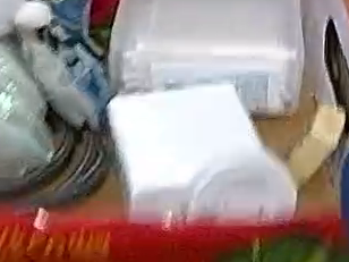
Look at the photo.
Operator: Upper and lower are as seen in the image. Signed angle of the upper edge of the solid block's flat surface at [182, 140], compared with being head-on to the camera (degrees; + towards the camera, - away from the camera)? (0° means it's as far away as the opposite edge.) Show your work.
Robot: Normal (right, down, forward): (-0.01, -0.78, -0.63)
Result: -50
